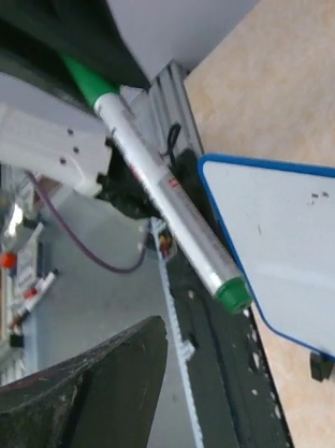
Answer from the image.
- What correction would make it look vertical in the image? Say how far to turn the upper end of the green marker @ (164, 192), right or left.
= Turn it 34° right
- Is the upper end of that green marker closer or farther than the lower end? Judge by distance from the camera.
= Farther
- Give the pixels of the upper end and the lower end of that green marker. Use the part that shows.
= (72, 52) and (243, 310)
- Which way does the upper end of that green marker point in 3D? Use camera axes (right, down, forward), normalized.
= (-0.43, -0.70, 0.57)
